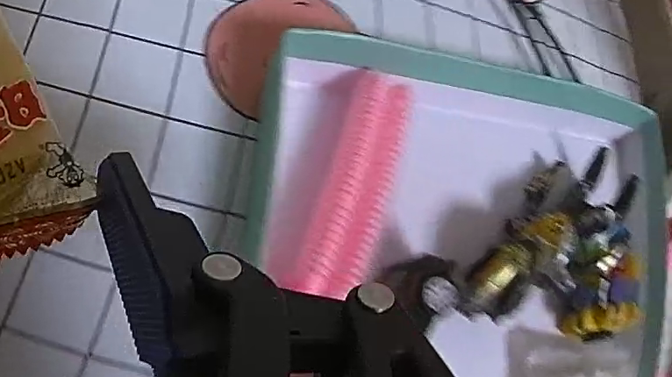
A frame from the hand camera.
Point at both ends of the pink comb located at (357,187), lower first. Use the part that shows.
(320,298) and (382,73)
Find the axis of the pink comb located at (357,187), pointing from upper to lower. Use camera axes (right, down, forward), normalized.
x=-0.24, y=0.87, z=-0.43
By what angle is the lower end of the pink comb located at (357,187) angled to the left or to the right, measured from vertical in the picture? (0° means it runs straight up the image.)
15 deg left
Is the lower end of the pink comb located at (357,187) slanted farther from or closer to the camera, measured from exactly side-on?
closer
